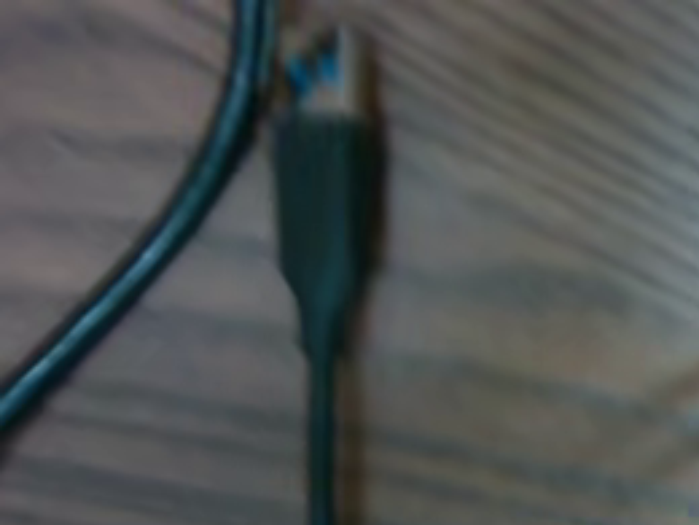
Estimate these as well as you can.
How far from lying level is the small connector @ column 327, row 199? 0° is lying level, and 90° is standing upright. 0°
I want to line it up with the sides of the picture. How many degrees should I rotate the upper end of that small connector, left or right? Turn it 1° left
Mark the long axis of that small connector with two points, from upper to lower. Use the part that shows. column 328, row 24 and column 325, row 360
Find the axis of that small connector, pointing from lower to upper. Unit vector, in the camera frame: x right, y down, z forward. (0.07, -1.00, -0.03)
